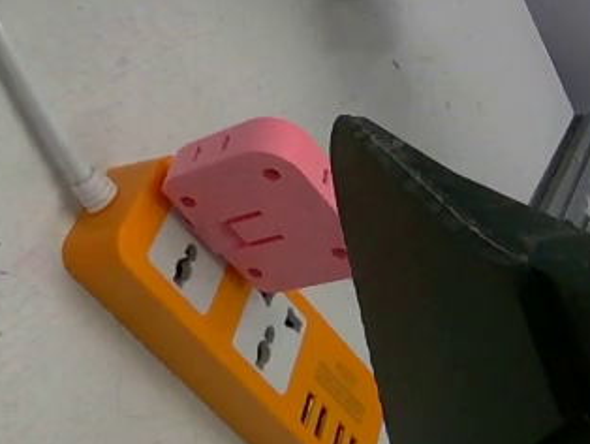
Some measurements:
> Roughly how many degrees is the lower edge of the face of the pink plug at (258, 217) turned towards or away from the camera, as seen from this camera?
50° away.
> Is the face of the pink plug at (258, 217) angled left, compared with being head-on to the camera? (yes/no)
Yes.
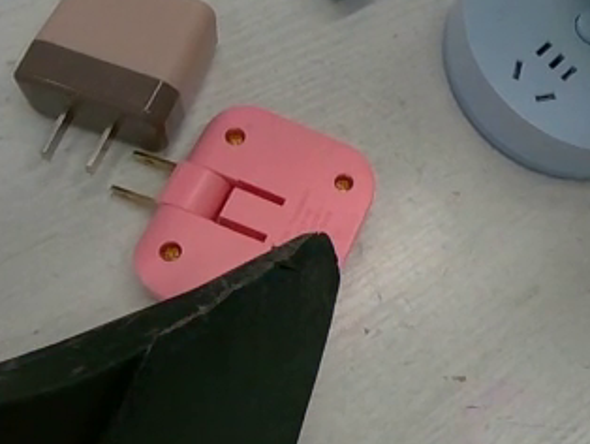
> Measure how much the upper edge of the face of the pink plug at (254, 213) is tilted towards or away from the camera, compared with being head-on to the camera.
17° away.
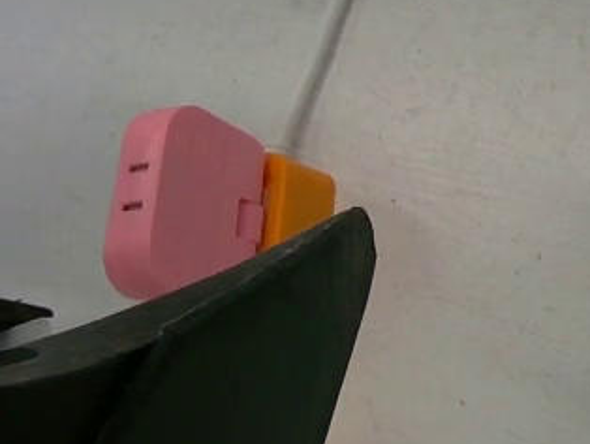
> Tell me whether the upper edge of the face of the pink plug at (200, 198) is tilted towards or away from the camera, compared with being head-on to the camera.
Away.
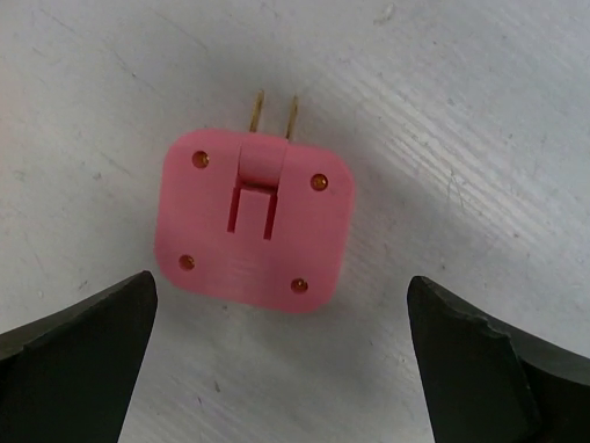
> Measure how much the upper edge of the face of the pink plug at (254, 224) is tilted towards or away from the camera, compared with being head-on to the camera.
10° towards.
